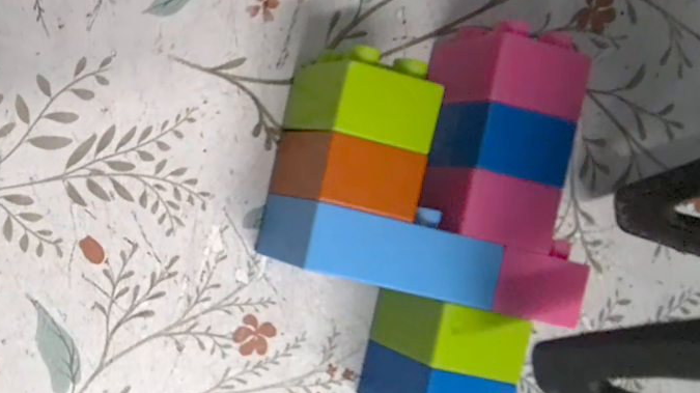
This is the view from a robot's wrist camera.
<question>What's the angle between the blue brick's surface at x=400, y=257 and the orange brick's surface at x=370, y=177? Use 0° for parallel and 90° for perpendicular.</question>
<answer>1 deg</answer>
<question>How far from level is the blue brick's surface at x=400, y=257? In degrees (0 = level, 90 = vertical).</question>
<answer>1 deg</answer>
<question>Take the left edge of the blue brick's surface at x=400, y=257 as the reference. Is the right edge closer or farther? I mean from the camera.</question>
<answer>Farther</answer>
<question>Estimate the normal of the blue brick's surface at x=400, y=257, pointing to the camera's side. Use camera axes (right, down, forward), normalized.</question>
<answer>(0.53, 0.06, -0.84)</answer>
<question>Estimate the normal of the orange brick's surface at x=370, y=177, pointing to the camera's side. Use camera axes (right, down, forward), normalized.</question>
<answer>(0.53, 0.07, -0.85)</answer>
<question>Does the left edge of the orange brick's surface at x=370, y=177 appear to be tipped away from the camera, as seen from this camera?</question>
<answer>No</answer>
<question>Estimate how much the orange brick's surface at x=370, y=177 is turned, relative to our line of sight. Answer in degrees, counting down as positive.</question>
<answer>3</answer>
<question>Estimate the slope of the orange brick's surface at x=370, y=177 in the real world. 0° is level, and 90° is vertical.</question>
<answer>1 deg</answer>
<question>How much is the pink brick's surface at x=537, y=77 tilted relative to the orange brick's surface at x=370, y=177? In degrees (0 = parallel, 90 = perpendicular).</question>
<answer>1 deg</answer>
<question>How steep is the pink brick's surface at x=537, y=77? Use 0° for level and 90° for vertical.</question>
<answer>1 deg</answer>
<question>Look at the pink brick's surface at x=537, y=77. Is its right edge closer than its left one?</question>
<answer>No</answer>
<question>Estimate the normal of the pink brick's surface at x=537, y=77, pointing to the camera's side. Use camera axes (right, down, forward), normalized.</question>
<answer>(0.54, 0.05, -0.84)</answer>
